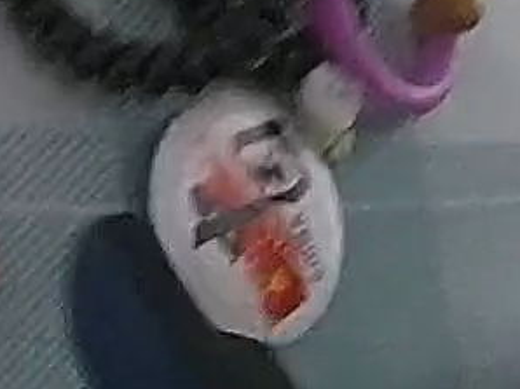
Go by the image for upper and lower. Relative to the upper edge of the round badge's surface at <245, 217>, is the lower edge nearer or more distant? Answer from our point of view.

nearer

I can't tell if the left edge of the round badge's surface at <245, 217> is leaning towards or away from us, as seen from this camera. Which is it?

towards us

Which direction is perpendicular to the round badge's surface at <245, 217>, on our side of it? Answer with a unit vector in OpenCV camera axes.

(0.67, -0.27, -0.69)

